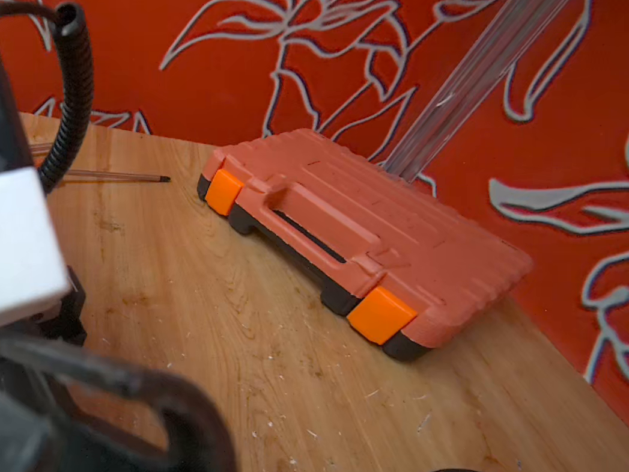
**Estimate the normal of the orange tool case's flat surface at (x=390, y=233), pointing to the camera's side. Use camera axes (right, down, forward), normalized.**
(0.47, -0.75, -0.46)

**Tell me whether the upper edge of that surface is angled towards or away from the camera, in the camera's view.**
away

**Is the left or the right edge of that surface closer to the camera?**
left

